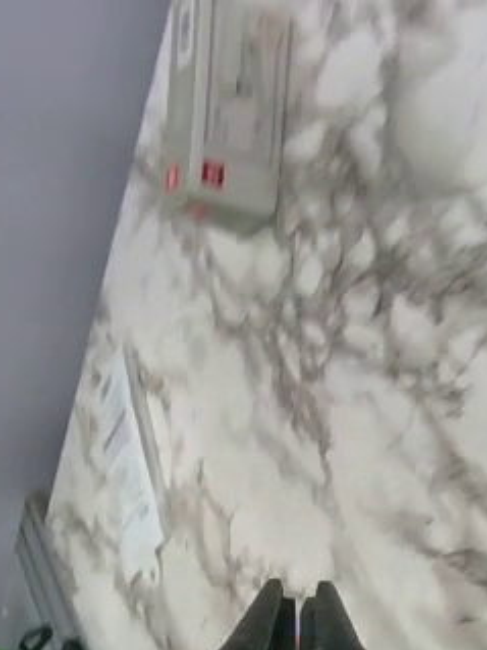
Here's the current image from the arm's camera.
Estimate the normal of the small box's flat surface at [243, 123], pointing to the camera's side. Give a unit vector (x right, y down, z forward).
x=0.52, y=-0.11, z=-0.85
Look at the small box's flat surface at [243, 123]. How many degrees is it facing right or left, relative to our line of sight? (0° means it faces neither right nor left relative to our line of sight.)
33° right
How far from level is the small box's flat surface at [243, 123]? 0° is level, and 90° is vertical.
88°
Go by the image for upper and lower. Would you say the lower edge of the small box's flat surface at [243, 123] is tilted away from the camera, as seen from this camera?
no
